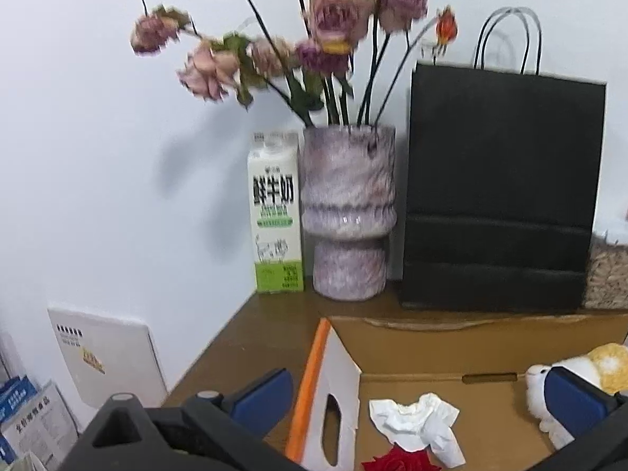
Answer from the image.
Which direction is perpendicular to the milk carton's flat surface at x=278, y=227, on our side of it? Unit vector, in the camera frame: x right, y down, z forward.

[-0.03, 0.26, -0.96]

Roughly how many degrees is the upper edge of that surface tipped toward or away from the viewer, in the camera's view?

toward by 14 degrees

